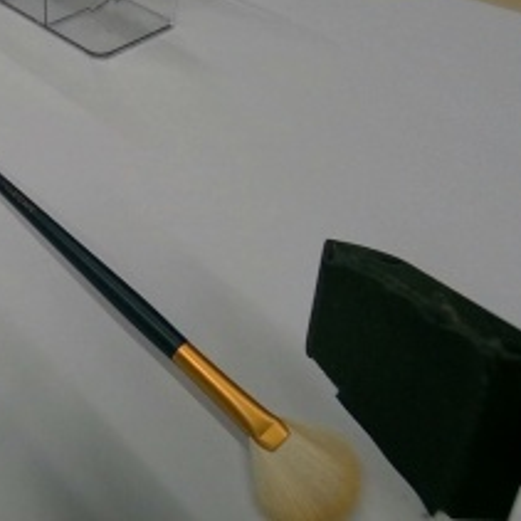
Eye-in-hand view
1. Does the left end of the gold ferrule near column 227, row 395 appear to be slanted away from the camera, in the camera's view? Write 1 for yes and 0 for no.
1
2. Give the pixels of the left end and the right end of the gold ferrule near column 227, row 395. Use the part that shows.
column 178, row 350 and column 281, row 444
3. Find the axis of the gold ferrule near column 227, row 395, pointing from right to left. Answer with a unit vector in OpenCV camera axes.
[-0.77, -0.57, 0.29]
